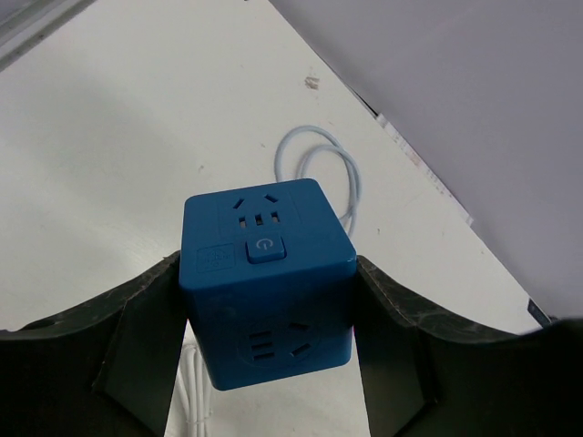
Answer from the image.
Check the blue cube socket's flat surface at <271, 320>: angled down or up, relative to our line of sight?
Down.
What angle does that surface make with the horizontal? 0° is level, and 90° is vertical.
44°.
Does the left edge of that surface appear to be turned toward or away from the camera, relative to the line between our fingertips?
Toward.
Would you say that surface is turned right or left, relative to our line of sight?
Right.
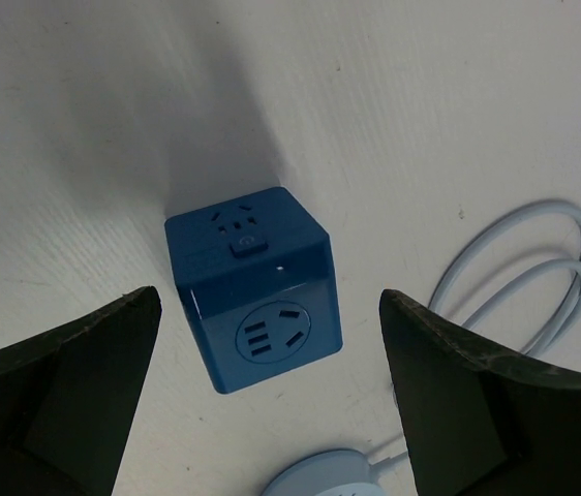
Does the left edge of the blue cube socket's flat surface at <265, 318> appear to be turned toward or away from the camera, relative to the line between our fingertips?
Toward.
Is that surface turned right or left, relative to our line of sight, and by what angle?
Right by 21°.
